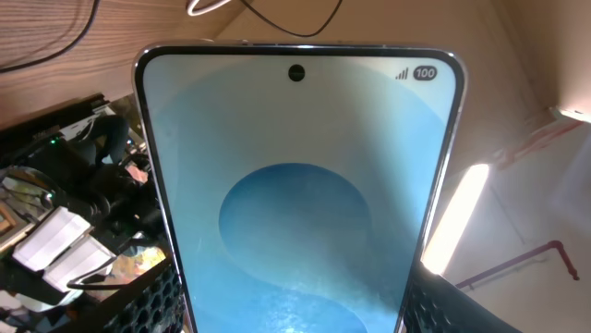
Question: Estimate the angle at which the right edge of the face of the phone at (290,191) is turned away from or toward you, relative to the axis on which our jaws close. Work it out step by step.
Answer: Normal (right, down, forward): [-0.03, 0.42, -0.91]
Line between the fingertips: [1.00, 0.01, 0.00]
Result: Toward by 1°

